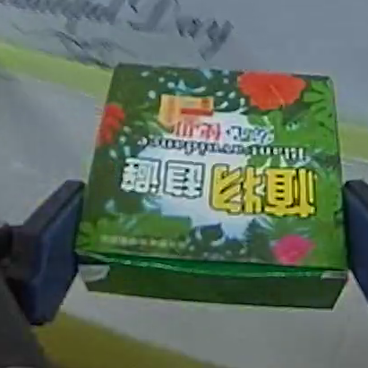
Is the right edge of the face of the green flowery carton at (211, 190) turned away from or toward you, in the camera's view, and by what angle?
0°
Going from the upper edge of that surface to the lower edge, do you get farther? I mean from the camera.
no
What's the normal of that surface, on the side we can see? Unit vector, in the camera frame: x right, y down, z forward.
x=-0.03, y=-0.51, z=-0.86
